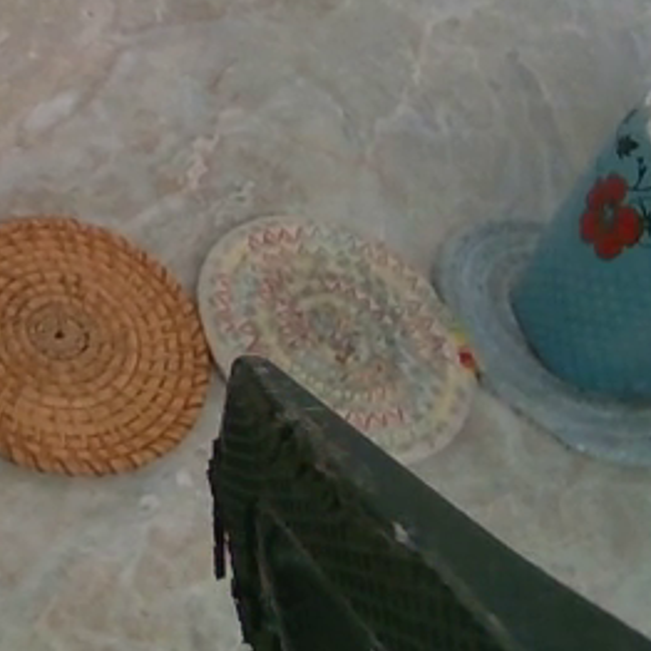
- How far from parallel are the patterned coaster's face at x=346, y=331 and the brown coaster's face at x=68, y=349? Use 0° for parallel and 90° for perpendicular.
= 0 deg
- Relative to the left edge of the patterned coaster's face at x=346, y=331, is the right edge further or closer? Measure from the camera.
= further
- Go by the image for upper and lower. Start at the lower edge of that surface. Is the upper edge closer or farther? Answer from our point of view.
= farther
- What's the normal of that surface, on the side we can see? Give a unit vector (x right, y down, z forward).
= [0.39, -0.53, -0.75]
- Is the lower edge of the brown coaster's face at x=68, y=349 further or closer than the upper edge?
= closer
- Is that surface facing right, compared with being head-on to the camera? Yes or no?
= yes
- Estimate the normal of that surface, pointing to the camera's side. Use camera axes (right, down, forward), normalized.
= [0.39, -0.53, -0.75]
